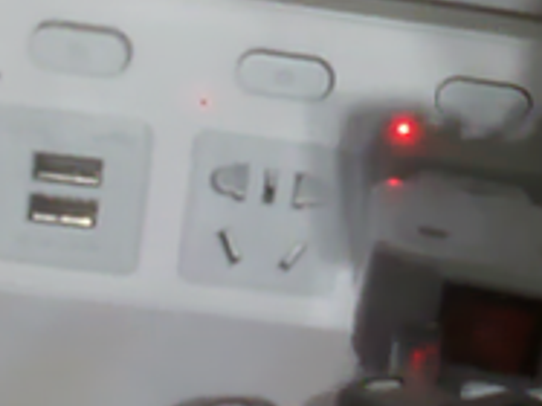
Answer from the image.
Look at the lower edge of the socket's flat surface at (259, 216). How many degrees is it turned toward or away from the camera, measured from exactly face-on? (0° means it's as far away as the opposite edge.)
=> away from the camera by 19 degrees
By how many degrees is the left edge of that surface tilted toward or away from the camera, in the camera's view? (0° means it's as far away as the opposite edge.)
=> away from the camera by 5 degrees
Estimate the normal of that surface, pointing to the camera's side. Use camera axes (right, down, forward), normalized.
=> (-0.07, 0.32, -0.95)
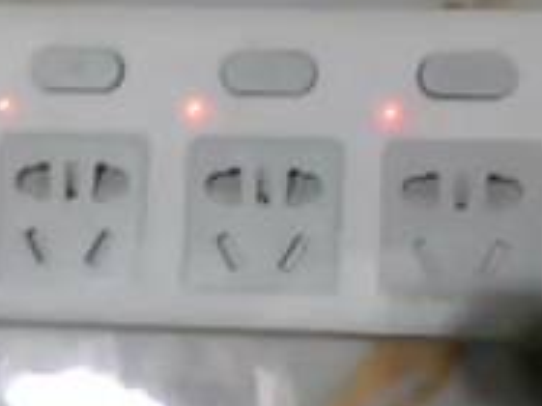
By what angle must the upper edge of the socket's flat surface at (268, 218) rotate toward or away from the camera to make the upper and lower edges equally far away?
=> turn it toward the camera by 5 degrees
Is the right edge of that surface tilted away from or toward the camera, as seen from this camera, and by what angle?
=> away from the camera by 1 degree
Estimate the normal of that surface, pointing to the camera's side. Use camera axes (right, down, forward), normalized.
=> (0.01, -0.10, -0.99)
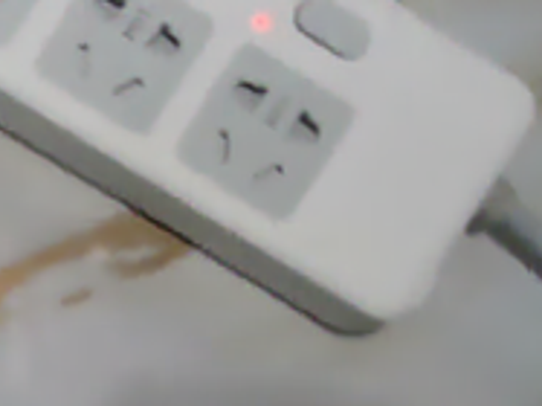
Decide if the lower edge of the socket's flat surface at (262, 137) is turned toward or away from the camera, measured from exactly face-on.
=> toward the camera
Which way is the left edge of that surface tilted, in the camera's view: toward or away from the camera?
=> toward the camera
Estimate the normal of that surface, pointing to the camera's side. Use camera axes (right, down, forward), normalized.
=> (0.32, -0.14, -0.94)
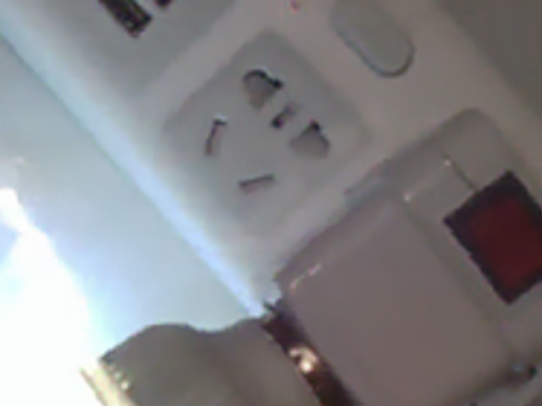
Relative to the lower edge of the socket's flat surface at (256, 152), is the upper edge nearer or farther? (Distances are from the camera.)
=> farther
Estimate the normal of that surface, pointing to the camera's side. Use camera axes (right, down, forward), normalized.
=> (0.09, -0.12, -0.99)
